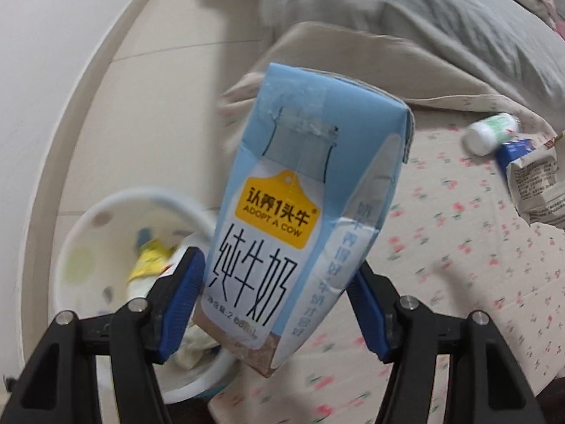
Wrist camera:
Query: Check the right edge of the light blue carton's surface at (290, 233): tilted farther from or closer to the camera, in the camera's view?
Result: Closer to the camera.
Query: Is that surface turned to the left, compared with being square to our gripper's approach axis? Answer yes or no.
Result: Yes.
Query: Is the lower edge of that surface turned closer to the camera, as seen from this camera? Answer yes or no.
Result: No.
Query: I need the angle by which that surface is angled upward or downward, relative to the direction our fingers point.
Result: 15 degrees upward.
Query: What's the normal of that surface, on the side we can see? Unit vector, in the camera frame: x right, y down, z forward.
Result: [-0.36, 0.09, -0.93]
